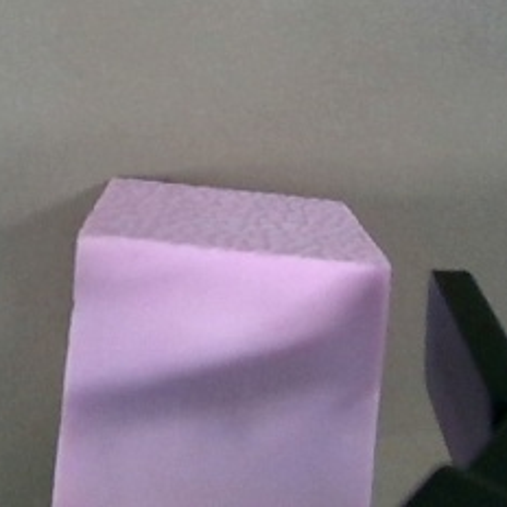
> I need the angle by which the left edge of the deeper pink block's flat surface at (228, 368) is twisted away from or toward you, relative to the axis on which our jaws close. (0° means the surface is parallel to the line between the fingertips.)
toward by 3 degrees
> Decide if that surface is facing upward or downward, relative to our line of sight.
down
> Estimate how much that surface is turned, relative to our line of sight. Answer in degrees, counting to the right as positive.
3
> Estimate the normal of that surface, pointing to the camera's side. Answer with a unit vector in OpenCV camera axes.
(0.07, 0.23, -0.97)
